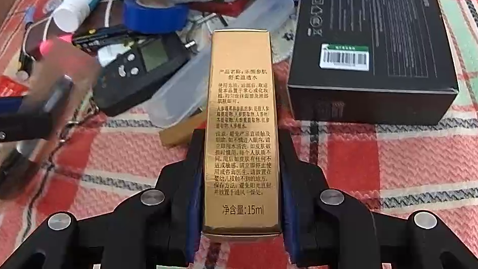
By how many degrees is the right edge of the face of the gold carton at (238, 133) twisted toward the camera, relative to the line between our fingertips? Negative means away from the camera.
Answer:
6
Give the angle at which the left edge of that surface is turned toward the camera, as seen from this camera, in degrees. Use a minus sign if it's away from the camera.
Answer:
-7
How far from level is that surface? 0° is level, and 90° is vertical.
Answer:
7 degrees.
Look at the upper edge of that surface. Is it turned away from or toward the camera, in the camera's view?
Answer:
Away.
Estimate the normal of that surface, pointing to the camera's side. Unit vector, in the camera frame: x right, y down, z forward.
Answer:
[-0.10, -0.41, -0.91]
